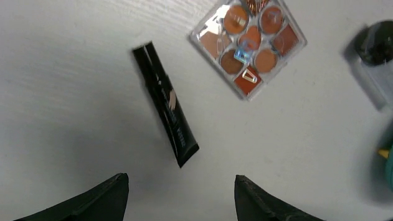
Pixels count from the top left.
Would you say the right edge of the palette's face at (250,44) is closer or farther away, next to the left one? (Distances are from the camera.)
farther away

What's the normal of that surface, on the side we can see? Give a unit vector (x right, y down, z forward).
x=0.26, y=0.24, z=-0.94

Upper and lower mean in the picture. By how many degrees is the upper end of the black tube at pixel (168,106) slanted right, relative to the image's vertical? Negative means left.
-23

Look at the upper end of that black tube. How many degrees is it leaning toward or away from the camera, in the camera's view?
toward the camera by 18°

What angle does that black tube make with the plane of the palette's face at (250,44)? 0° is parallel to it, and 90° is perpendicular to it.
1°

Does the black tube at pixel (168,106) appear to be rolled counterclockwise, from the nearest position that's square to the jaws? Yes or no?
yes

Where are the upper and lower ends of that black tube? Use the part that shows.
(141,45) and (192,162)

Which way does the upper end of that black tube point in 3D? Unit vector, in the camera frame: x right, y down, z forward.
x=-0.33, y=-0.88, z=-0.34

